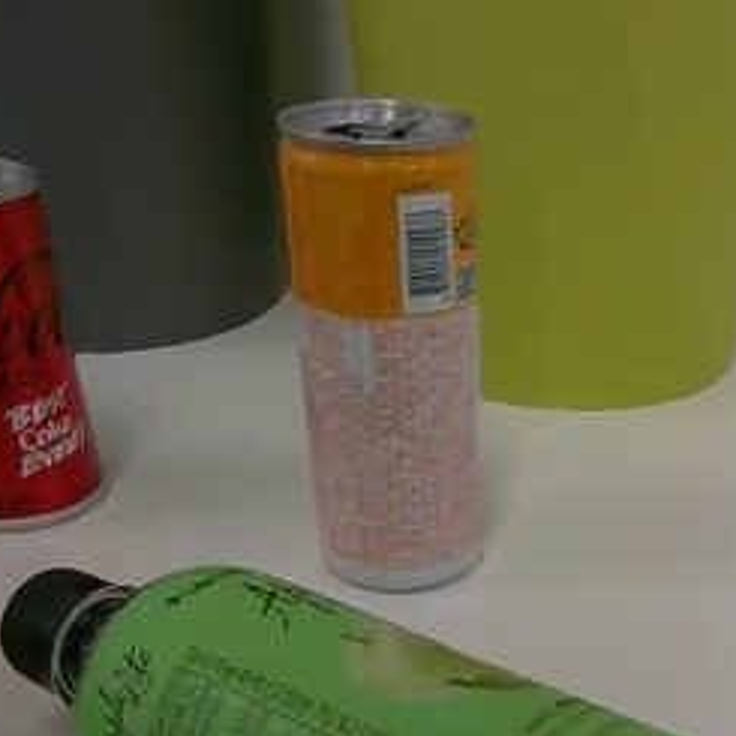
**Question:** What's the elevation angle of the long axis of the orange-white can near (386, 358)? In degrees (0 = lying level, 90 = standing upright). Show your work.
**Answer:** Ends: upper (372, 100); lower (398, 590)
Axis, lower to upper (right, down, forward): [-0.03, -0.92, -0.39]
Up: [-0.04, -0.93, -0.37]
Result: 89 degrees

